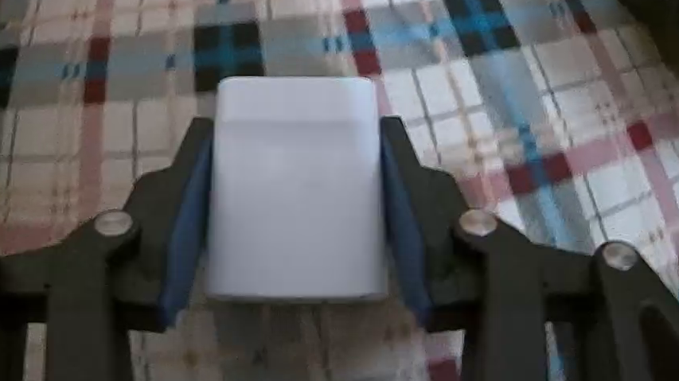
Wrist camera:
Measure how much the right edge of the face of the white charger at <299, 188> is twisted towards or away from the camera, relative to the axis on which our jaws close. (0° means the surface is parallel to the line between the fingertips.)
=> towards by 1 deg
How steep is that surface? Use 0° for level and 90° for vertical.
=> 2 deg
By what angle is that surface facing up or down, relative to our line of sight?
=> up by 15 deg
